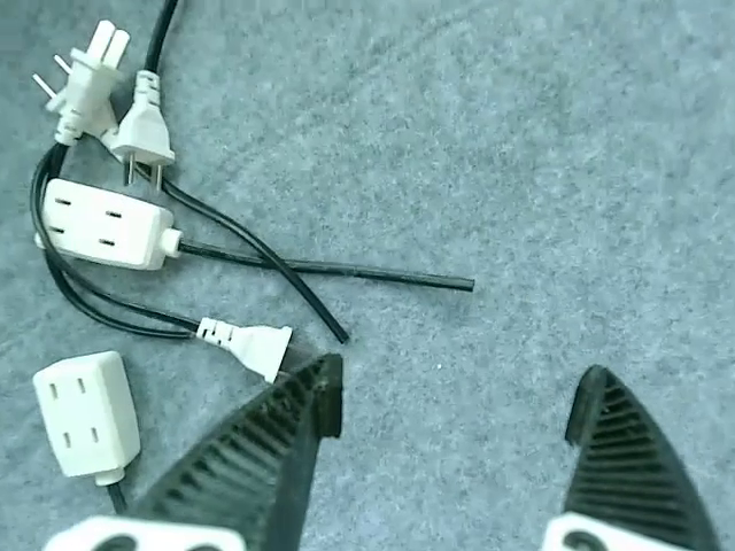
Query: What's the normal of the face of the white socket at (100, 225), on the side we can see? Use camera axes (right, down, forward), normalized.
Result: (0.00, -0.05, -1.00)
